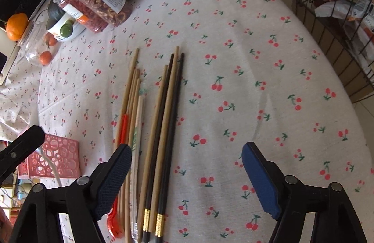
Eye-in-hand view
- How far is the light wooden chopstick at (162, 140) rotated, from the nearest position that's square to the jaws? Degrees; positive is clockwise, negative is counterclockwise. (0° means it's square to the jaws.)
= 8
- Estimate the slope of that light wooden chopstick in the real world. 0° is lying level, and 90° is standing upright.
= 1 degree
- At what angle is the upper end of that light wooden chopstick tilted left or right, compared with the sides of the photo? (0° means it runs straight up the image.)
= Right by 8 degrees
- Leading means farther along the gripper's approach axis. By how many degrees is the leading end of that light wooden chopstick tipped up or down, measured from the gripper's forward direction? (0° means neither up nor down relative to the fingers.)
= Up by 59 degrees
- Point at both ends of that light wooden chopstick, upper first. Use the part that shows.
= (178, 46) and (151, 232)
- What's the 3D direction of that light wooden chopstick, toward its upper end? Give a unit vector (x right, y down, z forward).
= [0.13, -0.98, 0.14]
